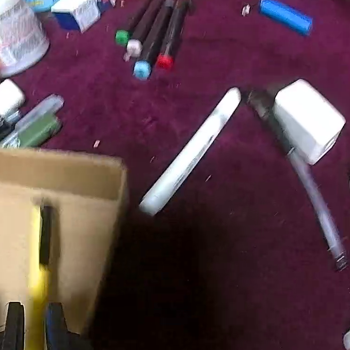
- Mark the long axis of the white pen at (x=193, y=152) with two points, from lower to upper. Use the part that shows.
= (x=143, y=213) and (x=239, y=89)
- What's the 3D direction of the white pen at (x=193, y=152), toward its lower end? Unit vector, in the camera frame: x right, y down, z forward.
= (-0.57, 0.67, -0.48)
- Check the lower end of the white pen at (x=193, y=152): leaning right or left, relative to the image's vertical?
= left
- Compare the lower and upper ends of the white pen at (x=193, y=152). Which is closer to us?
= lower
